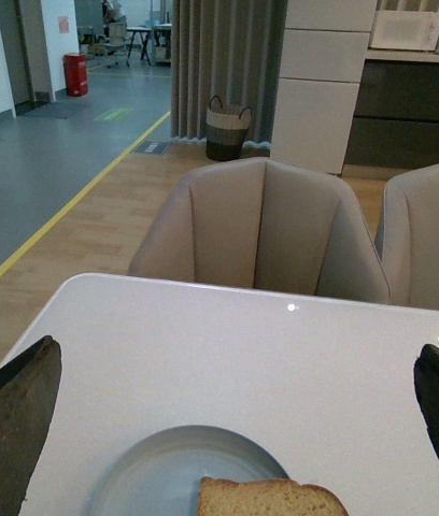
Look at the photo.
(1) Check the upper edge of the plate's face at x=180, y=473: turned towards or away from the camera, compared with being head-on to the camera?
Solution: Away.
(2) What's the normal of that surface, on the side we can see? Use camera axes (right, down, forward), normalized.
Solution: (0.01, -0.88, -0.47)
